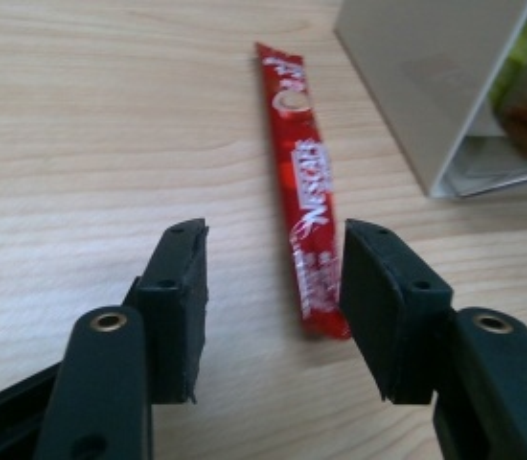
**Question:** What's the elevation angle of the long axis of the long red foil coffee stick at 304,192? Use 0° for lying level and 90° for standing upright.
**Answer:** 1 degree

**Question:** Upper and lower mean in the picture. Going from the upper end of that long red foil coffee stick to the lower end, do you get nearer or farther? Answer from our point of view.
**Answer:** nearer

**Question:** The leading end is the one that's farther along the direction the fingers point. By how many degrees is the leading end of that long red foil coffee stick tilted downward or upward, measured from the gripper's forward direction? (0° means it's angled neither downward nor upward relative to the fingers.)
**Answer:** 39 degrees up

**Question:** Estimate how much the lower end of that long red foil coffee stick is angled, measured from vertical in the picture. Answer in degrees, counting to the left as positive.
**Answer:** -9

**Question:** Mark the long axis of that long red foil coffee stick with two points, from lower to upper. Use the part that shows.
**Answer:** 327,340 and 280,38

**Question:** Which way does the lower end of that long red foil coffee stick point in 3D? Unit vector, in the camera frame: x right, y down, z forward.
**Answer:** x=0.07, y=0.84, z=-0.54

